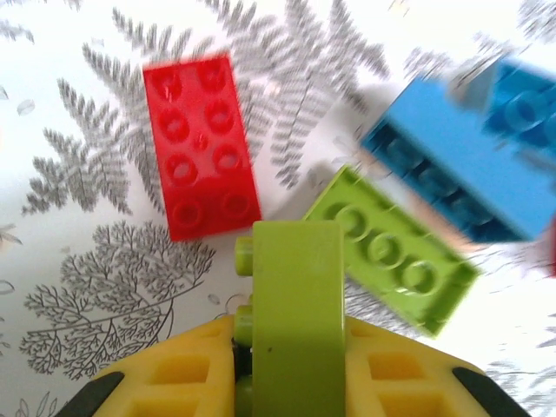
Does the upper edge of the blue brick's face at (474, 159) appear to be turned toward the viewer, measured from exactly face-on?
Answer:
nope
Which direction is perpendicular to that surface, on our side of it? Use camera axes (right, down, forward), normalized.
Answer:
(0.04, -0.11, -0.99)
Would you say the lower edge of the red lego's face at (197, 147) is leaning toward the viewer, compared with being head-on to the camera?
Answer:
yep
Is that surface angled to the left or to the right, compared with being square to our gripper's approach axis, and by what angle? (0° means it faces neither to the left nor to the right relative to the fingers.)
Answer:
4° to the right
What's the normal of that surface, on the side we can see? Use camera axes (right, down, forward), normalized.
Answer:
(0.04, -0.14, -0.99)
